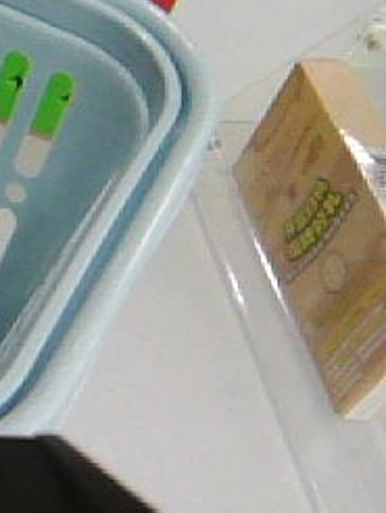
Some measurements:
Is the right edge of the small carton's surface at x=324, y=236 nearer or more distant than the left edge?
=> Nearer
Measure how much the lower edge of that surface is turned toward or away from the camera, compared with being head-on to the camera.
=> 3° toward
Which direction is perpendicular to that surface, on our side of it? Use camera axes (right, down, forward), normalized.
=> [-0.89, -0.03, -0.46]
